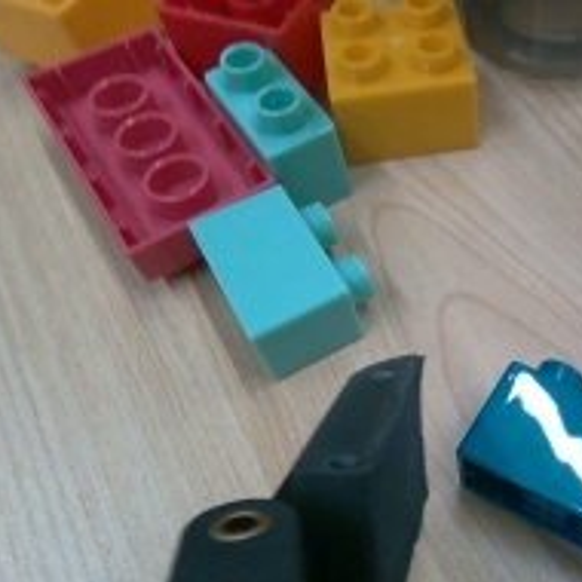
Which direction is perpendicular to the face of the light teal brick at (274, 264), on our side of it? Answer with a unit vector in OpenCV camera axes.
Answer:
(-0.24, -0.56, -0.80)
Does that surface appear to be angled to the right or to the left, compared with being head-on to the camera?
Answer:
to the left
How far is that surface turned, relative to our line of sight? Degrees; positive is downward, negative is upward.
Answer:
-37
